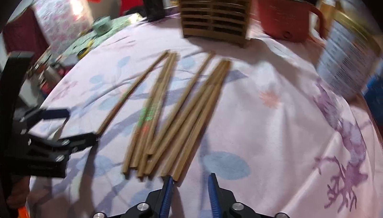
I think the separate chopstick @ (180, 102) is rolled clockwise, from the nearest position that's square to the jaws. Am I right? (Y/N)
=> Y
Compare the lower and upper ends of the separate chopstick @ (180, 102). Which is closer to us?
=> The lower end
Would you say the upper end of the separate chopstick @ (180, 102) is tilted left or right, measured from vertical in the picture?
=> Right
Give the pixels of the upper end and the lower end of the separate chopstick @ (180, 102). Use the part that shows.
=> (213, 52) and (150, 154)
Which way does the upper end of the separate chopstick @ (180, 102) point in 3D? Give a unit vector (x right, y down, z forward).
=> (0.37, -0.71, 0.60)
